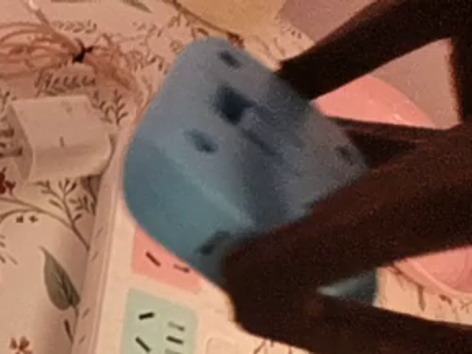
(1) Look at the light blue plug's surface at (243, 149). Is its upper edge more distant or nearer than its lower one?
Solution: More distant.
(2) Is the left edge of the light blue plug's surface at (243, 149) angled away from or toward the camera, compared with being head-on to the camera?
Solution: Toward.
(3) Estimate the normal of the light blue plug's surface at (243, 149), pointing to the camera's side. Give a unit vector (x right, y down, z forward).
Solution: [0.52, -0.64, -0.57]
